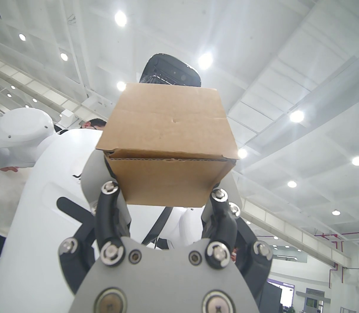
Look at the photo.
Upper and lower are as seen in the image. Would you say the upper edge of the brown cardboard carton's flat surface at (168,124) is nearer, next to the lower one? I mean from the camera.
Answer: No
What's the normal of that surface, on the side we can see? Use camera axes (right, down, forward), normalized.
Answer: x=0.13, y=-0.60, z=-0.79
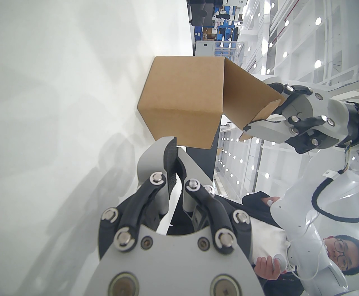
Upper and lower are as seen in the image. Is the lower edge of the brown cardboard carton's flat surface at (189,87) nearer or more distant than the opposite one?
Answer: Nearer
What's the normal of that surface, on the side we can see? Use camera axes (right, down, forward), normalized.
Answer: x=-0.04, y=-0.38, z=-0.92
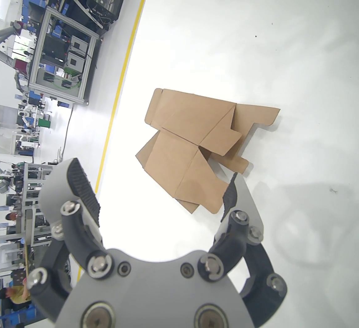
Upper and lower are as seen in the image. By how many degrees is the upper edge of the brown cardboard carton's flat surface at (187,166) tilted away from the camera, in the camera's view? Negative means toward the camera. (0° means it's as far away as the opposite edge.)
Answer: 6
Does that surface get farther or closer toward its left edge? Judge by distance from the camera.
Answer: Farther
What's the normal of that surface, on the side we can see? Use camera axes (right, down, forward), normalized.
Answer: x=-0.60, y=-0.09, z=-0.80
